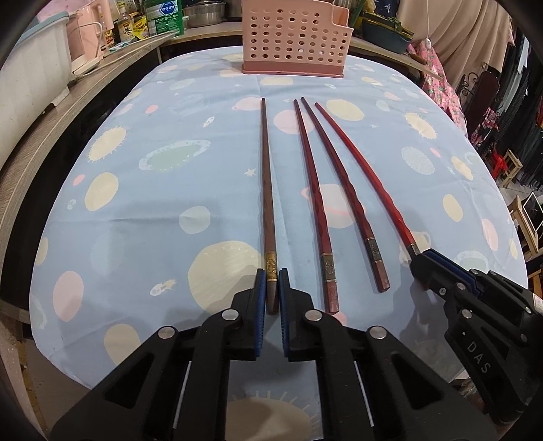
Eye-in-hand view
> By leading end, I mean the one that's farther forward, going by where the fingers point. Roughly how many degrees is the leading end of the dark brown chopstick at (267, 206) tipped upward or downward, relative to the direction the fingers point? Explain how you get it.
Ends: upper (263, 98); lower (273, 314)
Axis, lower to upper (right, down, forward): (-0.05, -0.87, 0.50)
Fingers: (-0.01, -0.27, 0.96)
Result: Up by 45 degrees.
